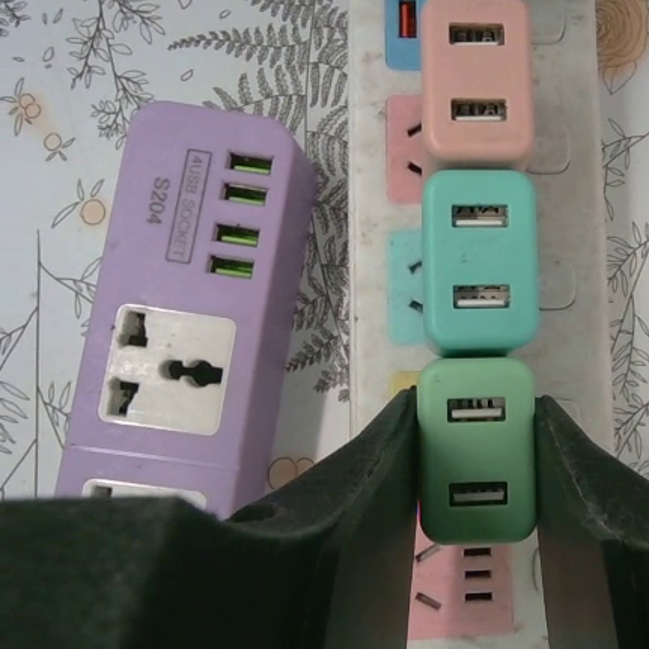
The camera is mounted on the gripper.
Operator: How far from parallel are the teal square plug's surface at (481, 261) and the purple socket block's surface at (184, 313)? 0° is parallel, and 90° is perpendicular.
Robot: 1 degree
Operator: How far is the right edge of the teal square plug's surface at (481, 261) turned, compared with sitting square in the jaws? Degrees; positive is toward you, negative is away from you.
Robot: -4
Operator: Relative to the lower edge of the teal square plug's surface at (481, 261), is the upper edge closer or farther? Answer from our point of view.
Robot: Farther
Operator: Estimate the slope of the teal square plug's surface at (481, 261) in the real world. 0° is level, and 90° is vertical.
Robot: 1 degree
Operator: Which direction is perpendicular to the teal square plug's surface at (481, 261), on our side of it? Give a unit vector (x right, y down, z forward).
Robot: [-0.19, -0.11, -0.98]
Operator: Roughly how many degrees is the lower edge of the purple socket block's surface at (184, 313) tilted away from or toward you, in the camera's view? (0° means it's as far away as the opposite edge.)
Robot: Toward by 7 degrees
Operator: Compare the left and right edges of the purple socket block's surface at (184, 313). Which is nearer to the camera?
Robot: Right
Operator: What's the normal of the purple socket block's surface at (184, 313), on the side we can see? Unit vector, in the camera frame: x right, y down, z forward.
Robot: [-0.18, -0.09, -0.98]
